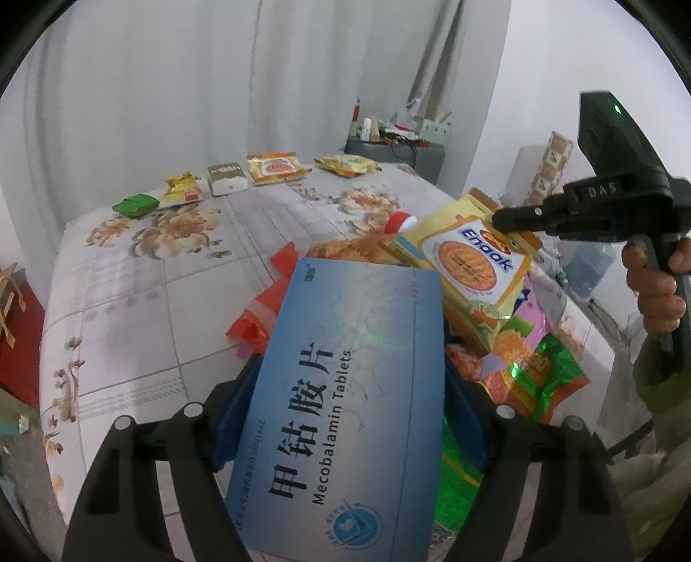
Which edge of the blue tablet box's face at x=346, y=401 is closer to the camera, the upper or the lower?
The lower edge
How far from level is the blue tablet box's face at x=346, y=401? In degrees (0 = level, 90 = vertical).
10 deg
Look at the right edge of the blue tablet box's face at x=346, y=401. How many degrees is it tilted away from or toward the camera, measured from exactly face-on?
1 deg toward the camera
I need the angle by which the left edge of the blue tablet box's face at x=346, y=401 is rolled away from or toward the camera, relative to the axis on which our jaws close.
2 deg away from the camera
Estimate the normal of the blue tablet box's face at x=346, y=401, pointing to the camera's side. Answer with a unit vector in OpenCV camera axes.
x=-0.01, y=-0.68, z=-0.73
